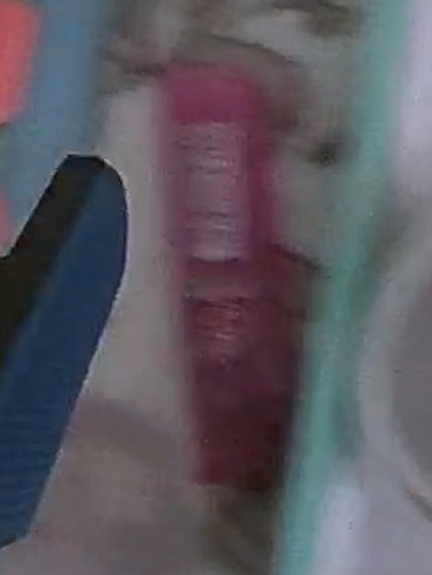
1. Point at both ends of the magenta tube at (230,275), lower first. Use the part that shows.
(250,488) and (215,60)
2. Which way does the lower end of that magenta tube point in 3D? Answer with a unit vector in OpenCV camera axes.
[0.07, 0.99, -0.11]
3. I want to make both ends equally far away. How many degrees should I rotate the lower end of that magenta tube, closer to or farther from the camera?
Turn it farther from the camera by 7°.
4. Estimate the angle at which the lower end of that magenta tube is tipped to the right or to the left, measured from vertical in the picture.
Right by 5°.
